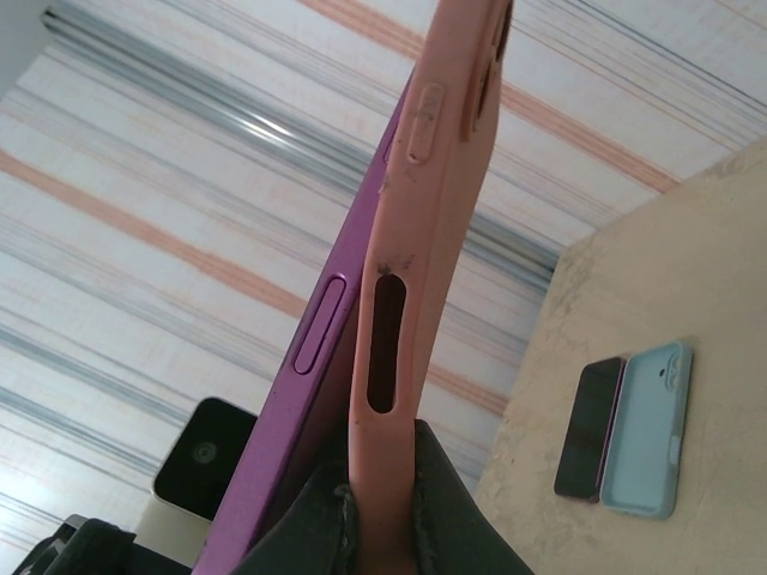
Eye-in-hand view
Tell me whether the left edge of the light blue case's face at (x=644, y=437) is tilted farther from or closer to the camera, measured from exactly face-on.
farther
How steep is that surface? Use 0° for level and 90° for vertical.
1 degree
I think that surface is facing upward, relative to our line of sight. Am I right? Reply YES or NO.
YES
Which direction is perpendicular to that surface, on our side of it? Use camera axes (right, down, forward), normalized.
(-0.90, -0.43, -0.04)
